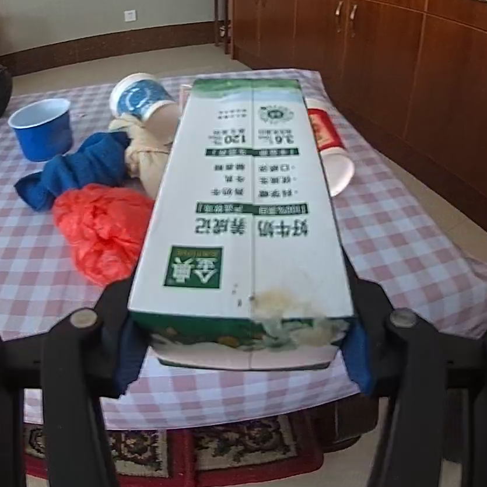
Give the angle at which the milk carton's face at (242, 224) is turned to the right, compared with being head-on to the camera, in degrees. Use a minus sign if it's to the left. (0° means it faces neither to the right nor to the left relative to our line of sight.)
0

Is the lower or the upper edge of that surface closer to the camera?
Lower

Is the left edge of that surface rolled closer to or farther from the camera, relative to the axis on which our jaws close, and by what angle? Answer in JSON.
{"direction": "farther", "degrees": 1}

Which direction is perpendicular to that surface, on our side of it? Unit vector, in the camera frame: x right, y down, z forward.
[0.00, -0.62, -0.78]

